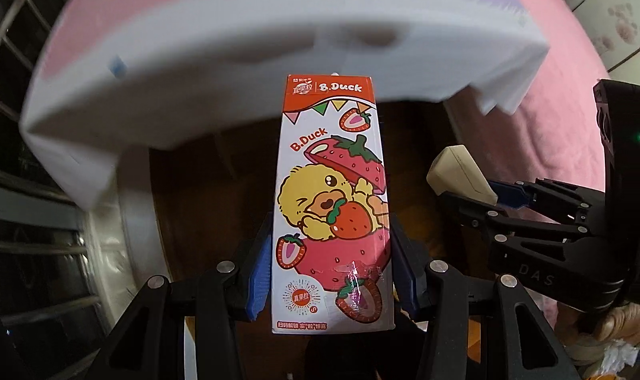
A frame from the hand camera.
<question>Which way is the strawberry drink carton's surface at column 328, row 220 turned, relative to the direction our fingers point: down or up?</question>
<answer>Up.</answer>
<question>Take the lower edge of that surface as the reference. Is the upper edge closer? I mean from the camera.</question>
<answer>Nope.</answer>
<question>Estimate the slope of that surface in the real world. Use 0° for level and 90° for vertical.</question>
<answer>15 degrees.</answer>
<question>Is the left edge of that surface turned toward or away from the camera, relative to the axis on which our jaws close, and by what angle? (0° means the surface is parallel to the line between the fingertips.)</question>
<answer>Toward by 1 degree.</answer>
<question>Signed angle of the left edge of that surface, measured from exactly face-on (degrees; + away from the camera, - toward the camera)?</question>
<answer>-2</answer>
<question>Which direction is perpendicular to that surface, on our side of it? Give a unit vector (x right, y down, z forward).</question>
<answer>(0.00, -0.35, -0.94)</answer>
